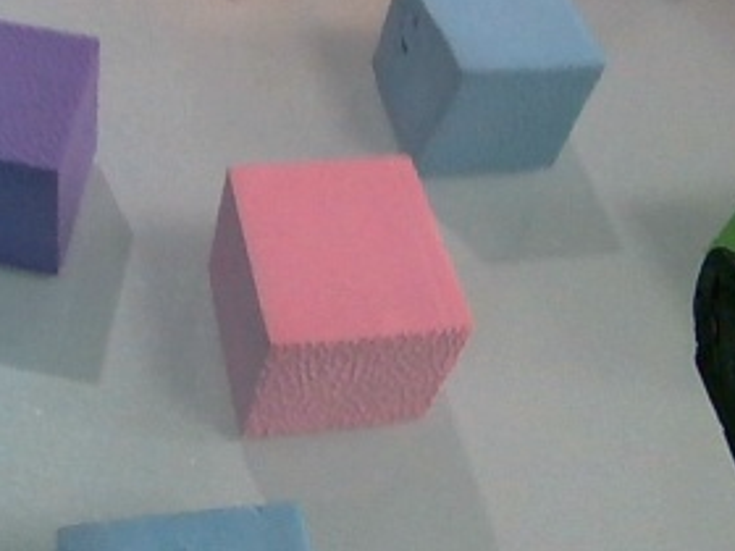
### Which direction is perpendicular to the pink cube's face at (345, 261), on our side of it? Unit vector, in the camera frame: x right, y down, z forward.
(0.22, -0.53, -0.82)

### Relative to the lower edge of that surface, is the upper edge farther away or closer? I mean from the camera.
farther away

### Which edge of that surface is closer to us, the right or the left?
left

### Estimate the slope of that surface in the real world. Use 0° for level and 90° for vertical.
2 degrees

